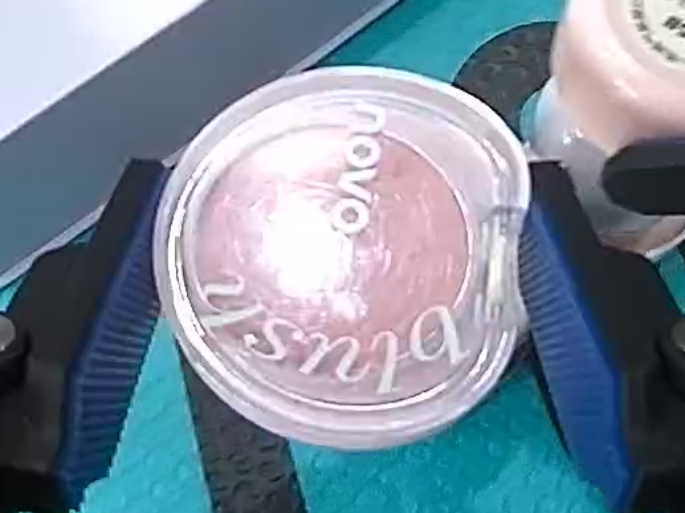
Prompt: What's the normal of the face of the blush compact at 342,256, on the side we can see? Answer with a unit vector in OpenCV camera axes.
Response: (0.09, -0.35, -0.93)

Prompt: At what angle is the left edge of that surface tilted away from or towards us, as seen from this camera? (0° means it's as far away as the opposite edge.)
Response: Towards by 5 degrees.

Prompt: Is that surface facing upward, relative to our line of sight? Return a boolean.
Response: True

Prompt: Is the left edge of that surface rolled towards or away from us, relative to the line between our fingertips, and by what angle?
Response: Towards by 4 degrees.

